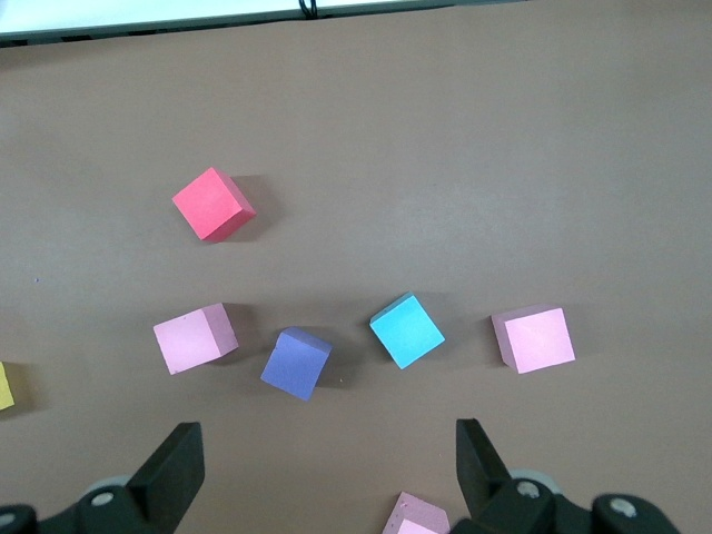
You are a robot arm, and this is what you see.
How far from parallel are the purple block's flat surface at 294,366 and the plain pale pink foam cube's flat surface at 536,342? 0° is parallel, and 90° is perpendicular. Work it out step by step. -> Normal (right, down, forward): [-0.06, -0.01, -1.00]
Other normal: [-0.08, -0.01, -1.00]
Result: 1 degree.
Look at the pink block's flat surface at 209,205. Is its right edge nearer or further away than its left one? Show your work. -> Normal (right, down, forward): [-0.10, 0.01, -0.99]
Result: Nearer.
